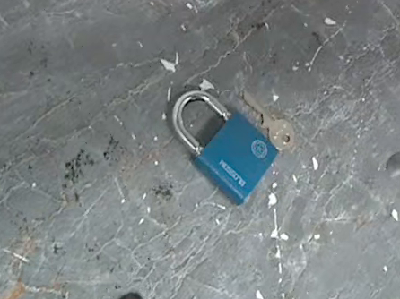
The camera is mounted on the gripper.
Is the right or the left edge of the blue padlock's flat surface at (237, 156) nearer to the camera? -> left
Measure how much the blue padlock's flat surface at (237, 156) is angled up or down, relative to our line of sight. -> up by 19°
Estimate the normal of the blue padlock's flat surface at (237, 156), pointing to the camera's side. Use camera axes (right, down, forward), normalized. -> [0.30, -0.31, -0.90]
